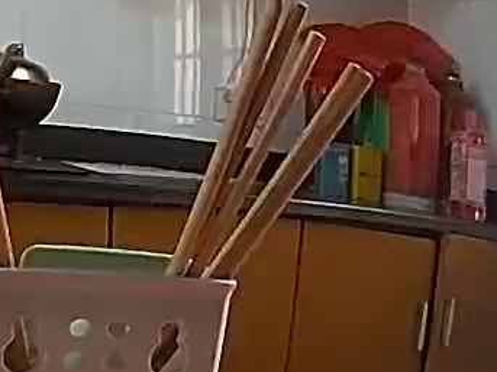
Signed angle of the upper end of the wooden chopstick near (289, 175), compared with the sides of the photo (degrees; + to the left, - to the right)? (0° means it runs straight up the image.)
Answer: -35
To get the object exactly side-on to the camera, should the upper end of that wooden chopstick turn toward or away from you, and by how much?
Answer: turn it 3 degrees away from me
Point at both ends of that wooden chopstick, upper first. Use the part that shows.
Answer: (363, 68) and (212, 282)
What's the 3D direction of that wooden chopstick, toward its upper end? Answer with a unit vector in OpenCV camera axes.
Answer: x=0.59, y=-0.80, z=-0.08
